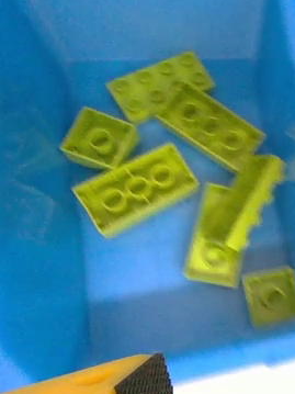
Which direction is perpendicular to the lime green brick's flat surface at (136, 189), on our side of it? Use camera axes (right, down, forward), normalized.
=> (-0.11, -0.23, -0.97)
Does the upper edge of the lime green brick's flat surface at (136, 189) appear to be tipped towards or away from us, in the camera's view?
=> Away from us
